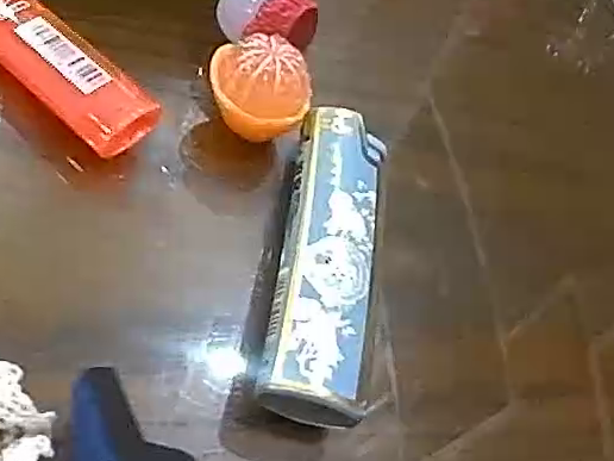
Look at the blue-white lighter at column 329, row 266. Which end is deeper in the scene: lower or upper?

upper

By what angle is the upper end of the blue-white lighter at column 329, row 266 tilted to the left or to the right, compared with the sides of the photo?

right by 7 degrees

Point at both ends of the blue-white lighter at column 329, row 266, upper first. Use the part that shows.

column 343, row 108 and column 302, row 424

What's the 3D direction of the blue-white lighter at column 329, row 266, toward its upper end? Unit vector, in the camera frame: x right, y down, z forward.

x=0.11, y=-0.77, z=0.62

